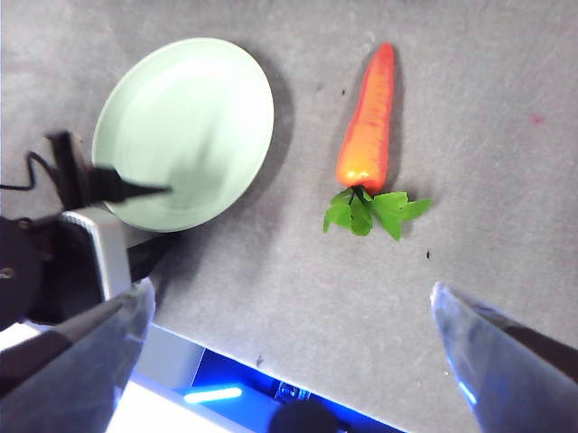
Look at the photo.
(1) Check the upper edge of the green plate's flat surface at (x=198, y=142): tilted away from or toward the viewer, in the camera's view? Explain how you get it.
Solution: Normal (right, down, forward): x=-0.34, y=-0.22, z=-0.92
Result: away from the viewer
